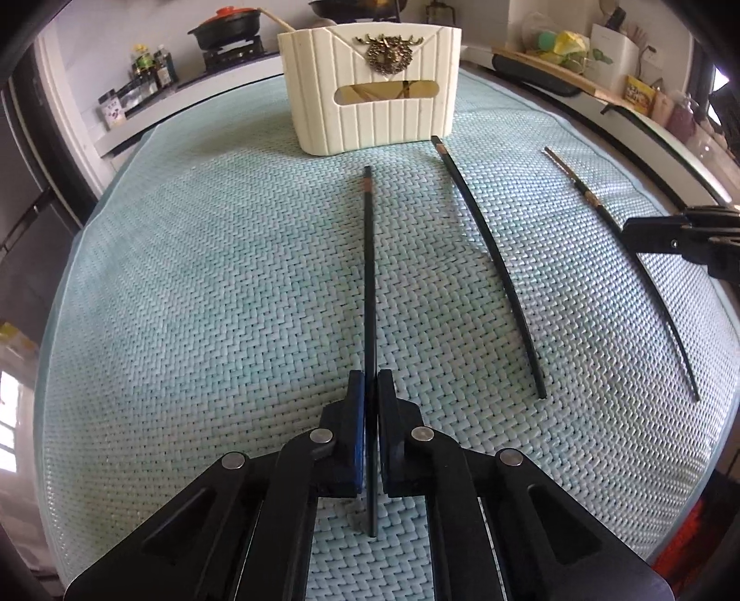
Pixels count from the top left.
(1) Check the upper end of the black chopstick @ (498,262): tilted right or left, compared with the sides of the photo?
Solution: left
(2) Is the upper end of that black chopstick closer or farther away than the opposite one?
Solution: farther away
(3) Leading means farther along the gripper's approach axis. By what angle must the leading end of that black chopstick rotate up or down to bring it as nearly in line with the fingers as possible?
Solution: turn it 45° down
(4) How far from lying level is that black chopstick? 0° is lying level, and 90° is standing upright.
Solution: 2°
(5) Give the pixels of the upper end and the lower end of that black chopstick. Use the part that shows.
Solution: (432,136) and (543,398)
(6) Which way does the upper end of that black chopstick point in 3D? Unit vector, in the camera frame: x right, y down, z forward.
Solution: [-0.10, -0.85, 0.51]
